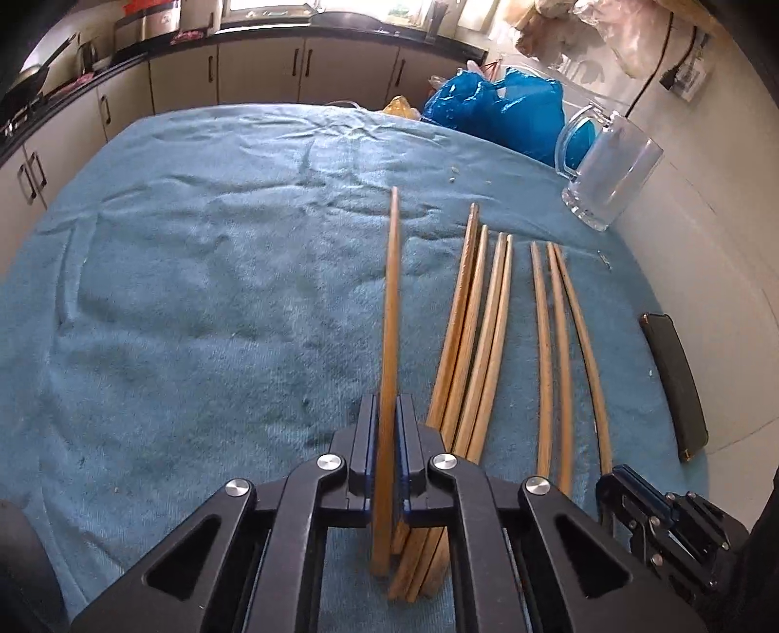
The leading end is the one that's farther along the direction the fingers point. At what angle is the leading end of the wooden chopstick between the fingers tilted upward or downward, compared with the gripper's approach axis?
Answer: 42 degrees upward
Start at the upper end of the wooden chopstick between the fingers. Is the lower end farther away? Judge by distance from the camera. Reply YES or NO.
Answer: NO
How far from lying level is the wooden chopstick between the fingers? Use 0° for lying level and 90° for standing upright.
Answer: 2 degrees
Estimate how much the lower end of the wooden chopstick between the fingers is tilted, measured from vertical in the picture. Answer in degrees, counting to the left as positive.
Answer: 2
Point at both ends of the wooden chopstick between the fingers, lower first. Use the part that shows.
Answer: (x=381, y=576) and (x=396, y=187)
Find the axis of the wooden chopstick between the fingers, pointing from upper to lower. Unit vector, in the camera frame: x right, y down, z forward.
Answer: (-0.03, 0.82, -0.57)
